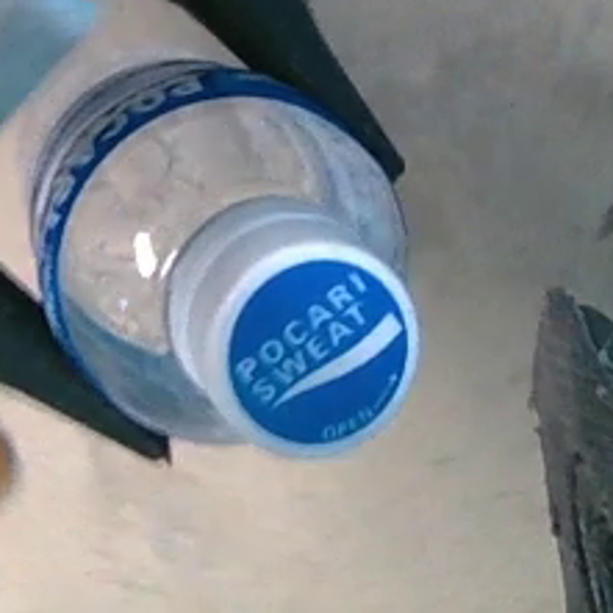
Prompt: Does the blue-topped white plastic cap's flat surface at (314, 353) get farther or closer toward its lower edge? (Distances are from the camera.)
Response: farther

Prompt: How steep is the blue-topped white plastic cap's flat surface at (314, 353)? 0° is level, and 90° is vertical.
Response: 30°

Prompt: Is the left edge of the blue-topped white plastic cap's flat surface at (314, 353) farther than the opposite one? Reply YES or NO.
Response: NO

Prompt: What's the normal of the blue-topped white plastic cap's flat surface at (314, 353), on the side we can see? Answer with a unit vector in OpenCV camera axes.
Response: (0.28, 0.28, -0.92)

